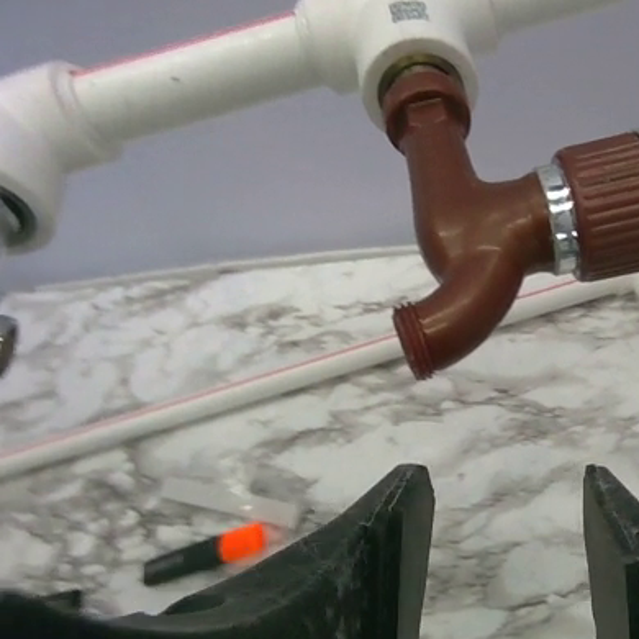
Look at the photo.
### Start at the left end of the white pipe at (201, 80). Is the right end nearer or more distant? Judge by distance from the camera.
Nearer

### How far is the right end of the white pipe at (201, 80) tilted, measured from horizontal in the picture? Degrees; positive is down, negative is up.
-16

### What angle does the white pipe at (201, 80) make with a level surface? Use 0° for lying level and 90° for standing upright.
2 degrees

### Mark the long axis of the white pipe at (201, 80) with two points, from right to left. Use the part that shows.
(310, 48) and (83, 114)

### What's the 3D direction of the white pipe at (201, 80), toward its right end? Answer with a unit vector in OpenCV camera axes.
(0.93, -0.32, -0.20)

